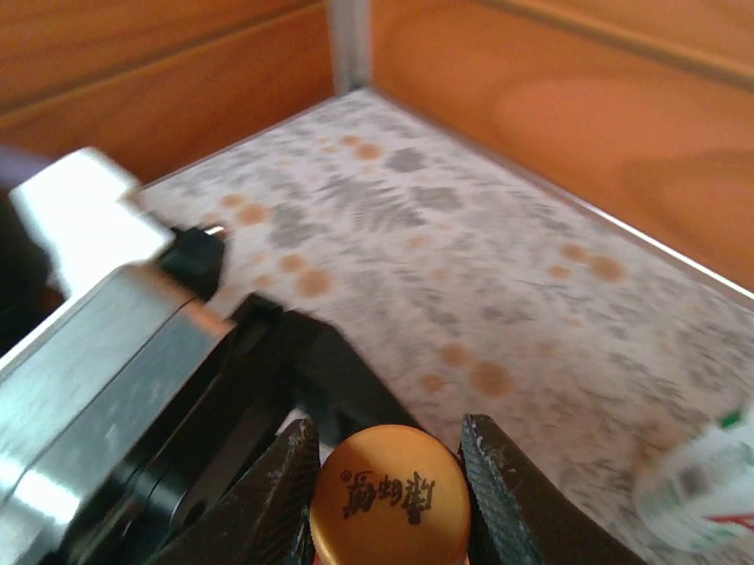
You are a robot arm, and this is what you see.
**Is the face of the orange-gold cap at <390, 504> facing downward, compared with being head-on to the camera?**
Nope.

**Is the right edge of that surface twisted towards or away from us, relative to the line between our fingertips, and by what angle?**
1° away.

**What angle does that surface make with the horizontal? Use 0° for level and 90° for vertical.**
1°.

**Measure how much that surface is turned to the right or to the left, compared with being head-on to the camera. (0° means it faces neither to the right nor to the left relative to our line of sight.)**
1° right.

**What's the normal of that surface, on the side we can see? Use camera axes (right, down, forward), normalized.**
(0.00, -0.63, -0.77)

